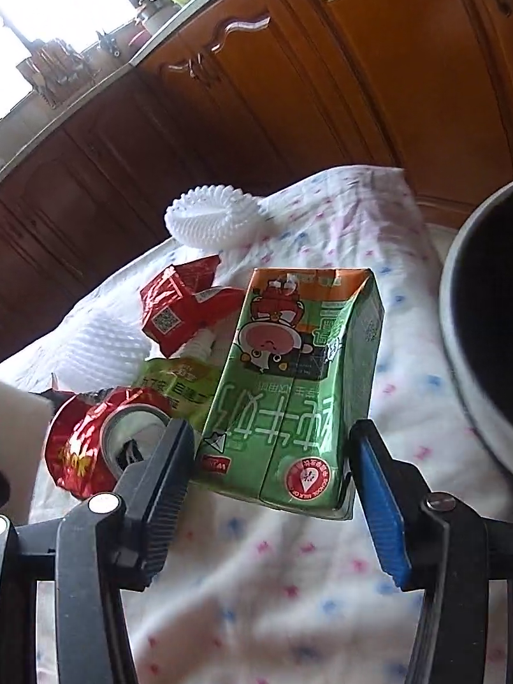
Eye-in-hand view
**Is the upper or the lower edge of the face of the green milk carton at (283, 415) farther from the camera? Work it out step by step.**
Normal (right, down, forward): (-0.27, -0.56, -0.79)
Result: upper

